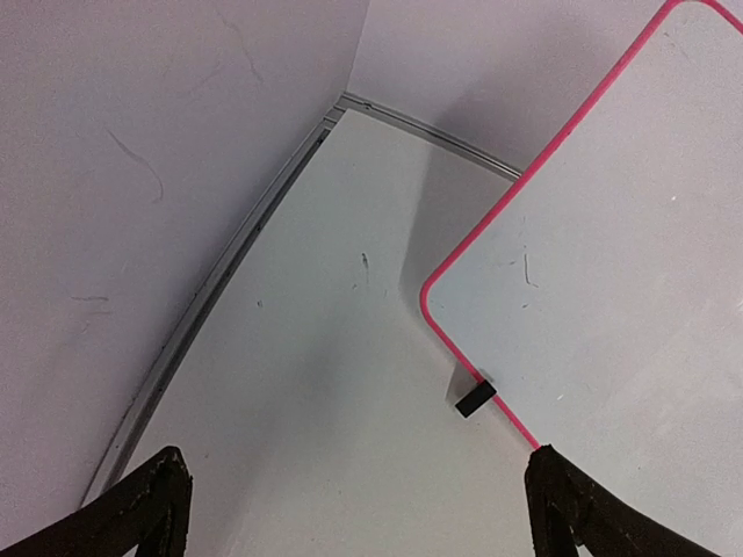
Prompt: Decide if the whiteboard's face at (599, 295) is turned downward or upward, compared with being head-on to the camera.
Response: down

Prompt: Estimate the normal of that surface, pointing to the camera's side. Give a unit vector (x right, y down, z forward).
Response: (-0.60, 0.21, -0.77)

